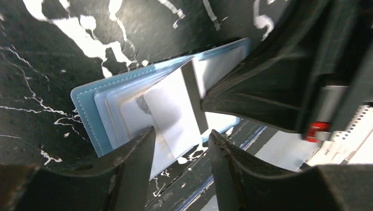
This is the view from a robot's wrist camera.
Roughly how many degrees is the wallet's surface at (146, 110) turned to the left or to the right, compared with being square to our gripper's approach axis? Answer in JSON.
{"direction": "right", "degrees": 35}
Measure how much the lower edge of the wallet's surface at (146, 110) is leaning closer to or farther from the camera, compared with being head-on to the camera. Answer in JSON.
{"direction": "farther", "degrees": 26}
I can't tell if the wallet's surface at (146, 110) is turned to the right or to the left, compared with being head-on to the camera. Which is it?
Right
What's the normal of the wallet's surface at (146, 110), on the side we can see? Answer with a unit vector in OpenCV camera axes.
(0.56, 0.39, -0.74)
